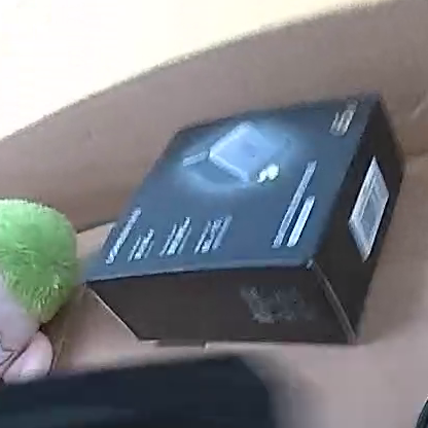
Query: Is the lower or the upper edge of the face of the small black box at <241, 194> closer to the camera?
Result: Lower.
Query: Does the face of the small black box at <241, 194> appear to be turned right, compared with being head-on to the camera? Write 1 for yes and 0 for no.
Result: 0
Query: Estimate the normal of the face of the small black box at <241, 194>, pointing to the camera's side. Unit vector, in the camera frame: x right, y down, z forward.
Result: (-0.45, -0.70, -0.56)
